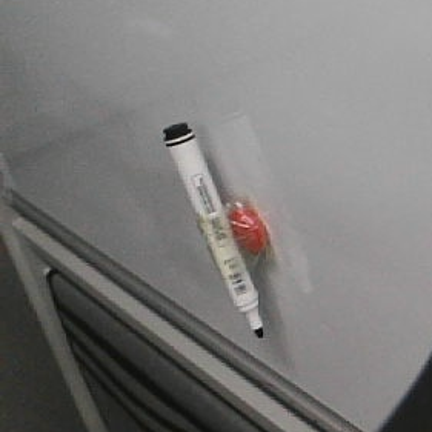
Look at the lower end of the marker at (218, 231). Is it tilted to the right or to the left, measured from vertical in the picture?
To the right
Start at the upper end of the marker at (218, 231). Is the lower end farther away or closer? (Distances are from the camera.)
Farther away
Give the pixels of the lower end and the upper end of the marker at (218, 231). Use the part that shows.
(259, 336) and (175, 124)
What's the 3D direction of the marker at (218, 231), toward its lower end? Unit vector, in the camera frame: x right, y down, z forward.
x=0.34, y=0.89, z=0.32
